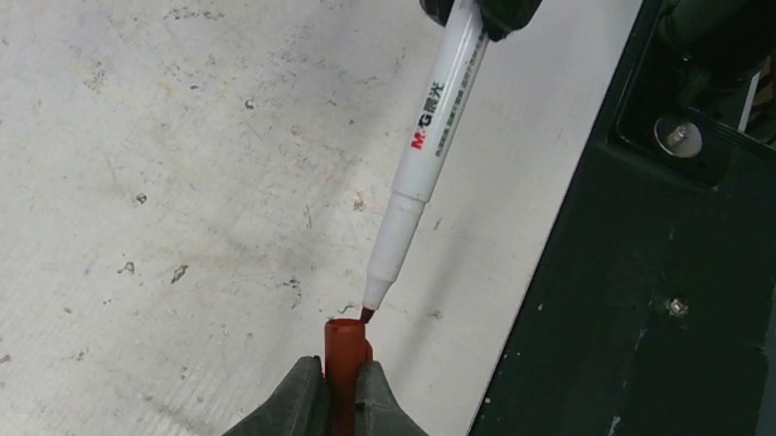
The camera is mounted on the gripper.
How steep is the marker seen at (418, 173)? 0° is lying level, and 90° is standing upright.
38°

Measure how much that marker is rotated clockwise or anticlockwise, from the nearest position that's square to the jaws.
clockwise by 21°

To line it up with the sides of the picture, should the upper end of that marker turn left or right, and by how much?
turn it left by 20°

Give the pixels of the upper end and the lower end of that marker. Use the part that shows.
(481, 2) and (364, 321)

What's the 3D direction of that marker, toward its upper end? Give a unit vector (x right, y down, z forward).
x=0.33, y=-0.93, z=-0.16

